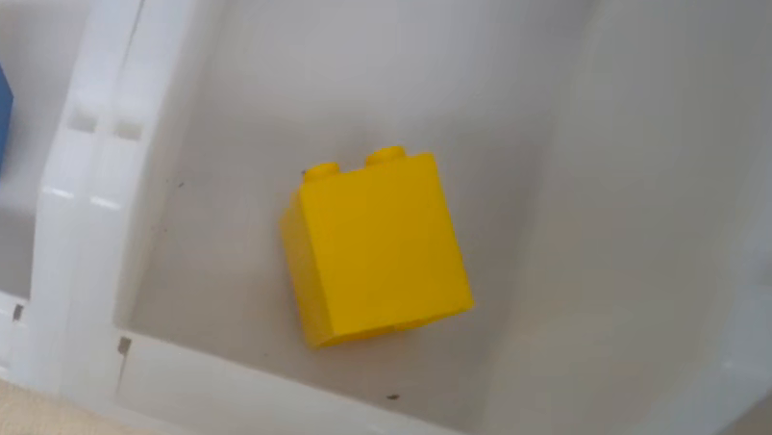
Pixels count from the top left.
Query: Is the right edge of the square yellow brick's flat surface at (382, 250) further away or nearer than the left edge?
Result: Further away.
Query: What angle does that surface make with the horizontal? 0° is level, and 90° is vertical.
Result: 1 deg.
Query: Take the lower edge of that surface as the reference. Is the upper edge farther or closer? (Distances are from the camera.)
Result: Farther.
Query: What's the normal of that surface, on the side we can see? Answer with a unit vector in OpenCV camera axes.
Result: (0.27, -0.27, -0.93)
